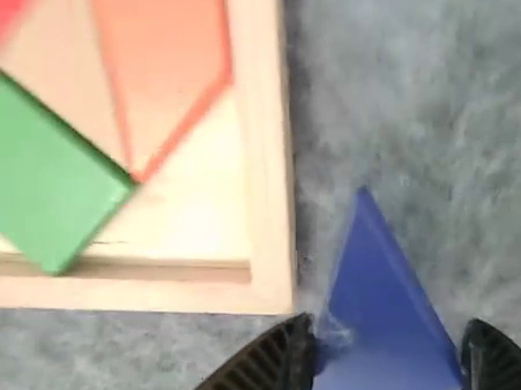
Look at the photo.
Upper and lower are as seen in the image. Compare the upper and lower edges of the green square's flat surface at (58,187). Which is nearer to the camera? the upper edge
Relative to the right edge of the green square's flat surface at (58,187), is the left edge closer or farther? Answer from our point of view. farther
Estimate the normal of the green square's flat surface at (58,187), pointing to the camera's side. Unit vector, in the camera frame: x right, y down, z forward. (-0.21, 0.34, -0.92)
